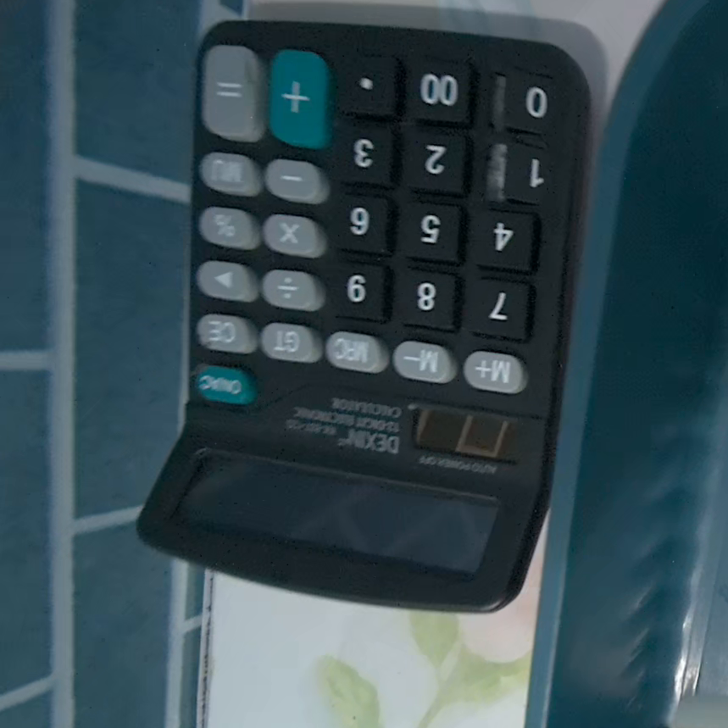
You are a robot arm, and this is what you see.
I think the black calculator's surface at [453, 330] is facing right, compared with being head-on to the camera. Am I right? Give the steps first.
Normal (right, down, forward): x=-0.67, y=-0.06, z=-0.74
Result: no
